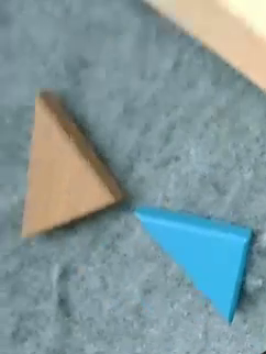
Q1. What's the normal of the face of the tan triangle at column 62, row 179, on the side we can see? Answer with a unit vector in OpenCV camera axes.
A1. x=-0.37, y=0.30, z=-0.88

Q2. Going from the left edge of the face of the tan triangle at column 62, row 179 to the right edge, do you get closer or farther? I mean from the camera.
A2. Closer

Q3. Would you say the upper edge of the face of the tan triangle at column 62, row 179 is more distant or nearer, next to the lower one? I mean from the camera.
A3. Nearer

